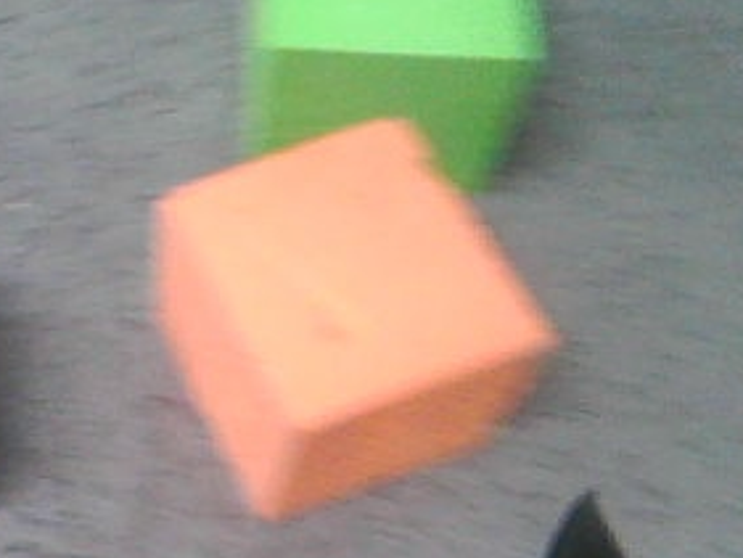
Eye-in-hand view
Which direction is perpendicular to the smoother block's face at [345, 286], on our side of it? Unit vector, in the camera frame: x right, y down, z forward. x=0.18, y=-0.48, z=-0.86
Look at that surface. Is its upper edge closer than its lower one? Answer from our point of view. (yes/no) no
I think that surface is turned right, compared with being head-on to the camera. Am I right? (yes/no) yes
